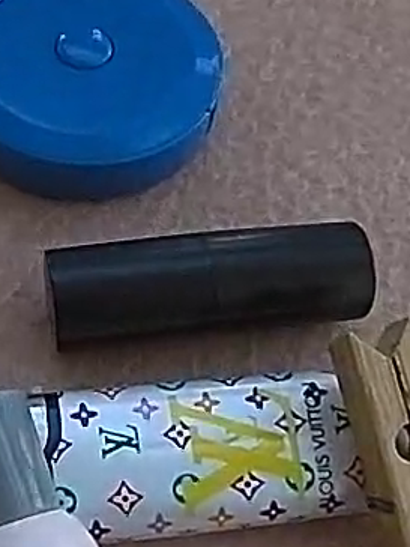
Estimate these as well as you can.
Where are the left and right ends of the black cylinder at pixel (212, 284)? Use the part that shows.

(48, 307) and (376, 264)

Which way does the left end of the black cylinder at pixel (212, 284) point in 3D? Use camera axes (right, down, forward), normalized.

[-0.96, 0.13, -0.24]

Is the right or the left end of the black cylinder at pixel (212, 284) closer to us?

Left

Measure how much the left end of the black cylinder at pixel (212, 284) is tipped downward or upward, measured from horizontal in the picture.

Down by 8 deg

